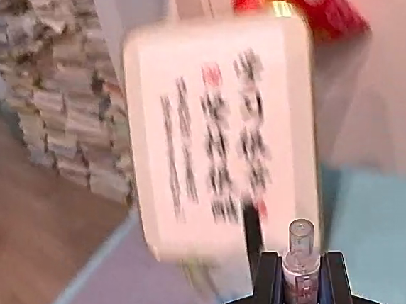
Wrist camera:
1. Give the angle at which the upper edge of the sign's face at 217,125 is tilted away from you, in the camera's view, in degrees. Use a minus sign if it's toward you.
-8
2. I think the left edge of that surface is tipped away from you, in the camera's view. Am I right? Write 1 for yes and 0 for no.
1
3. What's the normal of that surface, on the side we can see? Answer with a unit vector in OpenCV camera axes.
[-0.38, 0.18, -0.91]
